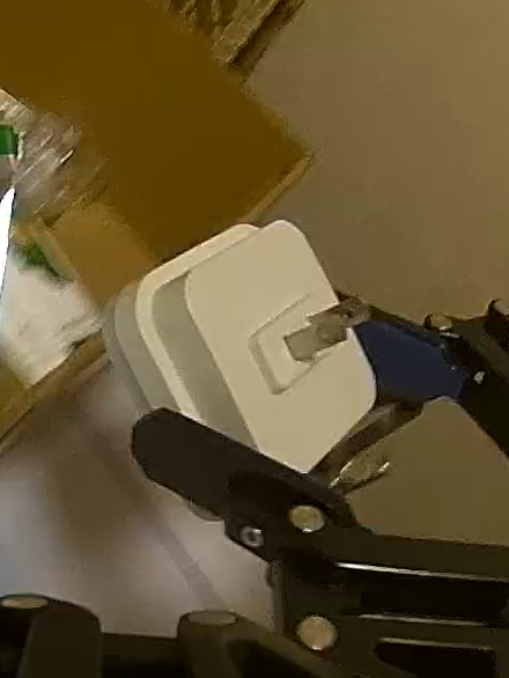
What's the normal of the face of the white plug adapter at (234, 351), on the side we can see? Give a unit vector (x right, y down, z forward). (0.66, -0.30, -0.69)
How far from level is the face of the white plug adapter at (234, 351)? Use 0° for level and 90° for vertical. 9°
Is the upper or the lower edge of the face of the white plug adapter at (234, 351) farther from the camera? upper
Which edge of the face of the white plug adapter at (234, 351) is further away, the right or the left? right
